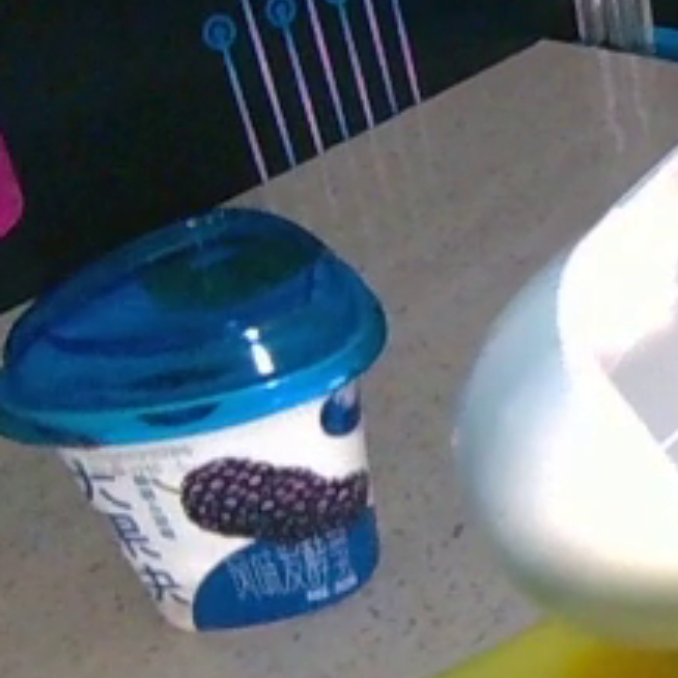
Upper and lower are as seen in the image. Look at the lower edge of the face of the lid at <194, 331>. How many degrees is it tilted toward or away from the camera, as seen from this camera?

Toward the camera by 46°.

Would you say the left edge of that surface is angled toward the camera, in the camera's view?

No.

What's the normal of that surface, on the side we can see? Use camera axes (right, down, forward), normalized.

[-0.26, -0.68, -0.69]

